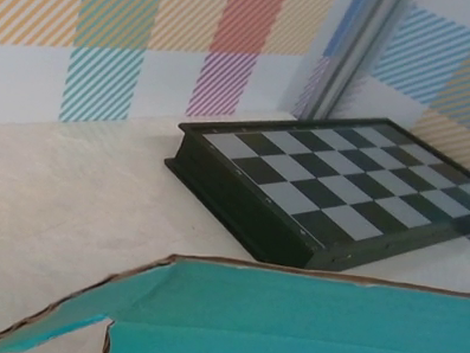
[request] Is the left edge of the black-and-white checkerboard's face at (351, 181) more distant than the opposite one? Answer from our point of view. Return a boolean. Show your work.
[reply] Normal (right, down, forward): x=0.41, y=-0.80, z=-0.44
Result: False
